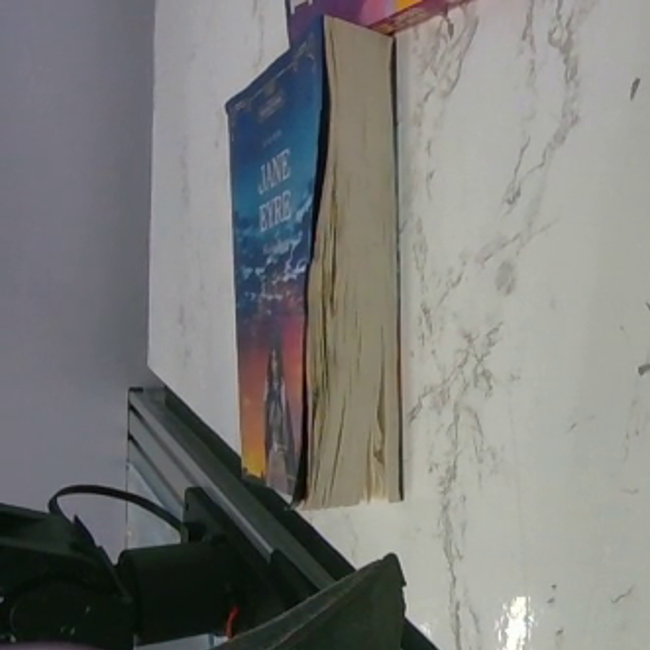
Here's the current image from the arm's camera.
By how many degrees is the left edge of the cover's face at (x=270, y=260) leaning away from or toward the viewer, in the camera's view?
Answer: 74° away
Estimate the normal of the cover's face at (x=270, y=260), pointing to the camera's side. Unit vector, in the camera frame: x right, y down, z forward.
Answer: x=-0.94, y=-0.03, z=-0.34
